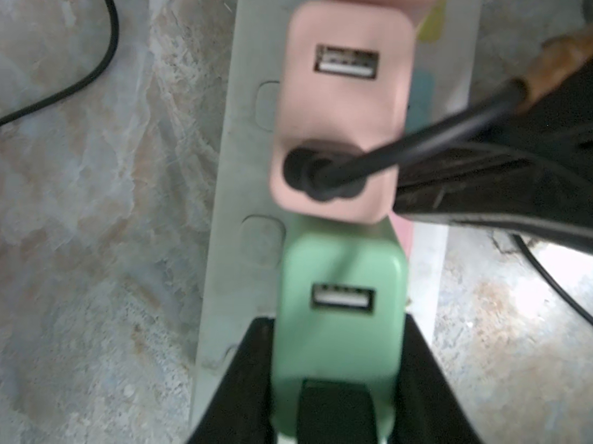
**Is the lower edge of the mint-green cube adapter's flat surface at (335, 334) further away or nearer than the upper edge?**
further away

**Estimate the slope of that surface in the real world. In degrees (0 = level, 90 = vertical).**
4°

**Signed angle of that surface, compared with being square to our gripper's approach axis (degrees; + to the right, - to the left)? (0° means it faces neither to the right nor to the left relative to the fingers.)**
0

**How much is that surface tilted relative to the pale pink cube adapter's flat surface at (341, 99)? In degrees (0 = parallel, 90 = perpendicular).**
3°

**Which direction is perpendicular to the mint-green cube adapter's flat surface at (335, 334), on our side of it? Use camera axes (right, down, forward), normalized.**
[-0.10, 0.30, -0.95]

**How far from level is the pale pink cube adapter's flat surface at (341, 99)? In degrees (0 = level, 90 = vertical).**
2°

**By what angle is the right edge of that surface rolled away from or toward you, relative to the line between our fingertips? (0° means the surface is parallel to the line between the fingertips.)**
3° toward

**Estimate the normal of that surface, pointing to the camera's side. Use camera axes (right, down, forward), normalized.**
[-0.15, 0.27, -0.95]

